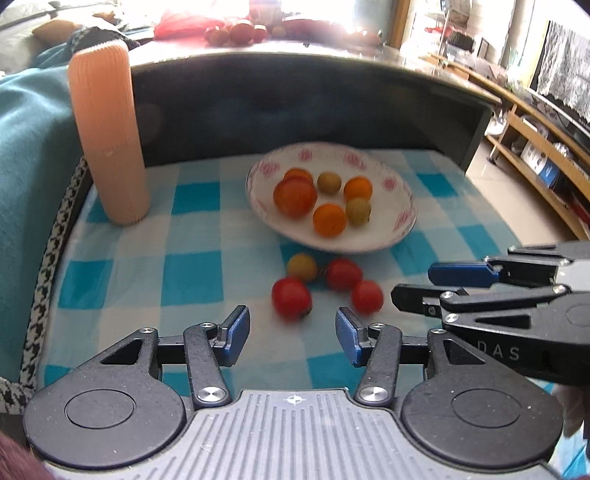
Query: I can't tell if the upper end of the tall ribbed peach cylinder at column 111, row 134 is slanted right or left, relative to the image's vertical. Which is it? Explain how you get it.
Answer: Ends: upper column 104, row 42; lower column 131, row 225
Result: Left.
